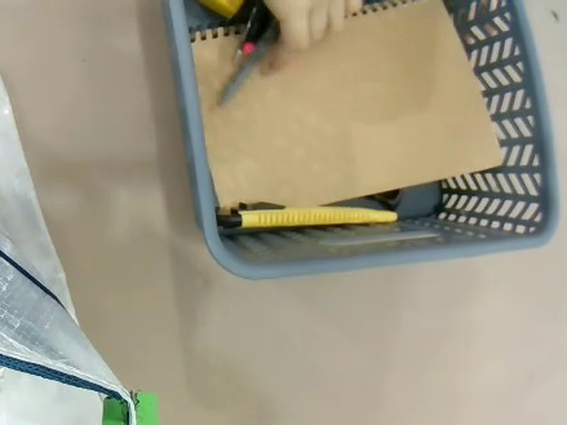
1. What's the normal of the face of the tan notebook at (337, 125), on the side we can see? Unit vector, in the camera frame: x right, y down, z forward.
(0.02, 0.06, -1.00)
